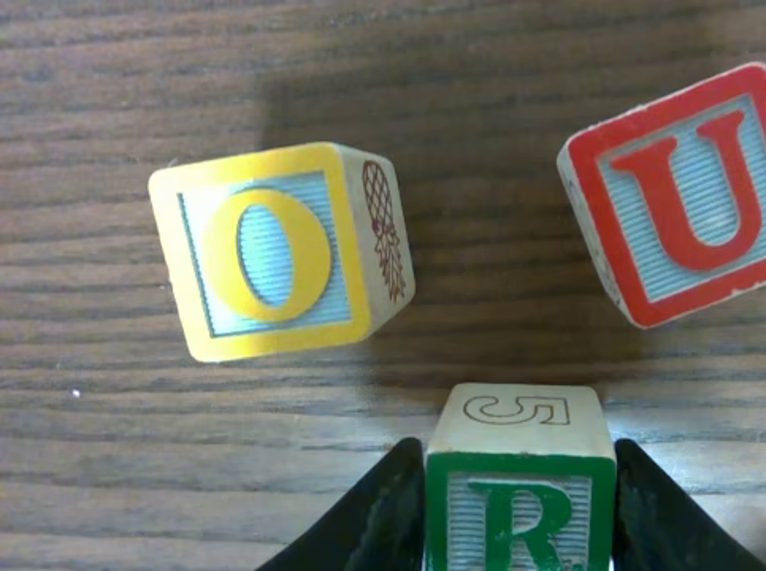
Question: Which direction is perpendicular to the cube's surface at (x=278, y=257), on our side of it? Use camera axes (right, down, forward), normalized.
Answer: (-0.26, 0.16, -0.95)

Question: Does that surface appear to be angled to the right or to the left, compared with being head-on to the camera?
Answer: to the left

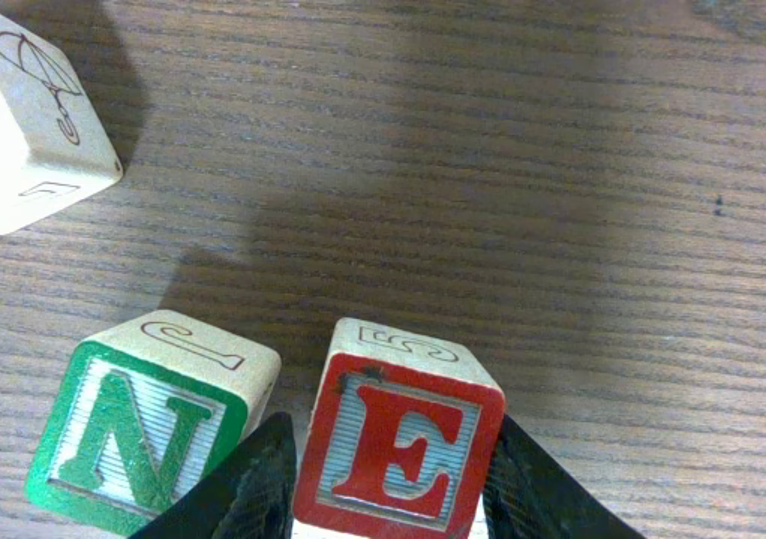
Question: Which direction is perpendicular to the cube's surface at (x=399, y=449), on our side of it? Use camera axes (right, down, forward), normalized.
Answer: (0.04, 0.07, -1.00)

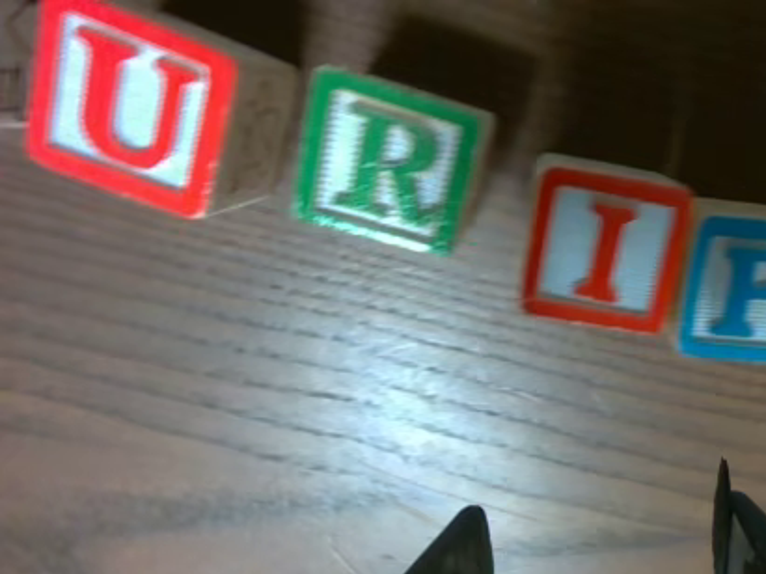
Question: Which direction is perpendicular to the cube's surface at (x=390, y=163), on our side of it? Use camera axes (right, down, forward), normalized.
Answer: (-0.21, 0.25, -0.94)

